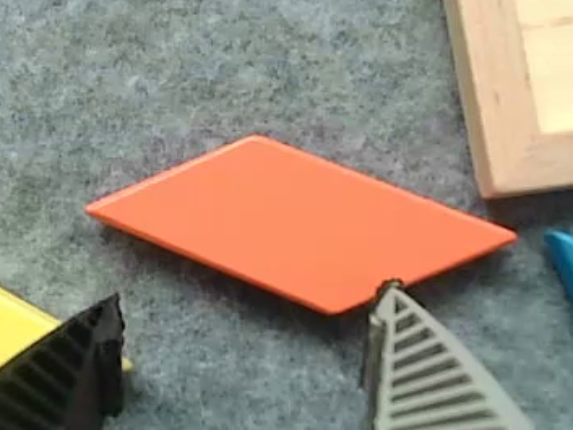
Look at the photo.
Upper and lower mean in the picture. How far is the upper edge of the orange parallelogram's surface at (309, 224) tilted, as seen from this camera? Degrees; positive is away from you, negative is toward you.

3

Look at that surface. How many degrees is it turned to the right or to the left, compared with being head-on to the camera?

To the right by 5 degrees.

